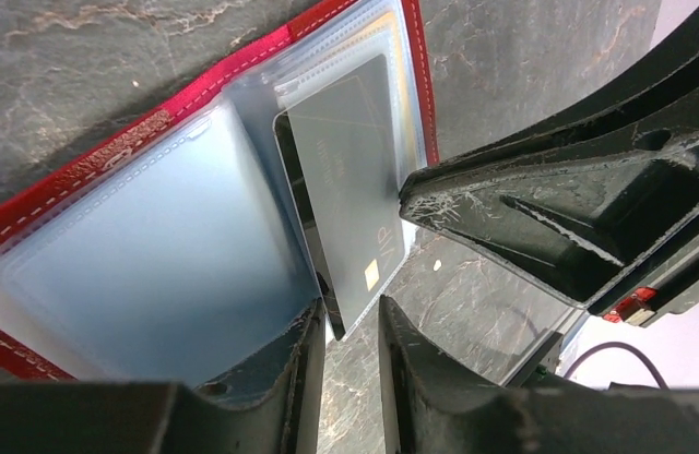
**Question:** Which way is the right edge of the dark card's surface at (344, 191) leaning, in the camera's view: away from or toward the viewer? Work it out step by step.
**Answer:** Normal (right, down, forward): [0.76, 0.22, -0.61]
Result: away from the viewer

